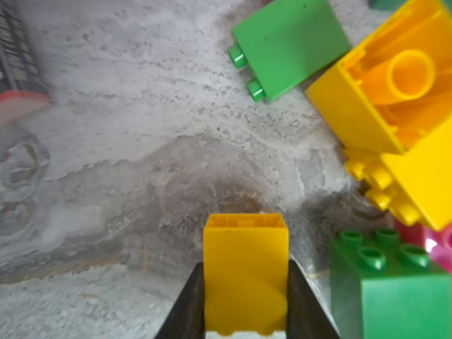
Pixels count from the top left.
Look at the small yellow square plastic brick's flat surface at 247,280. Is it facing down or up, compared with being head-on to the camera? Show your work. Normal (right, down, forward): [-0.10, 0.12, -0.99]
Result: Down
